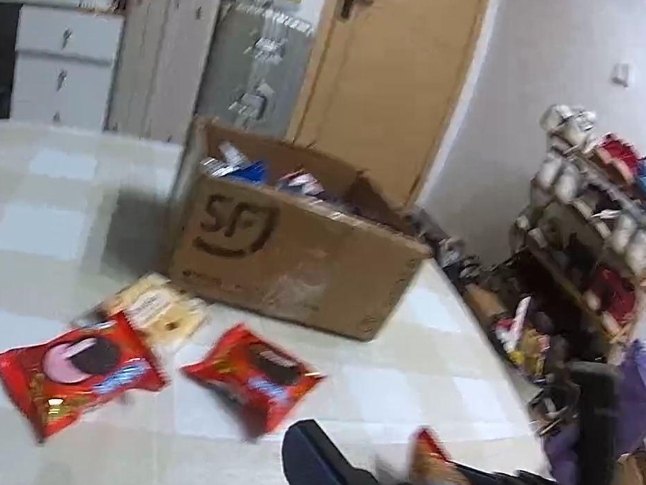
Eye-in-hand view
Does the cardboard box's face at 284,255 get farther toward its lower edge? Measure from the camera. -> Yes.
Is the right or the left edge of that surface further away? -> The right edge.
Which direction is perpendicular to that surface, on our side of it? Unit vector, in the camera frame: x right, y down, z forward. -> [0.22, 0.49, -0.84]
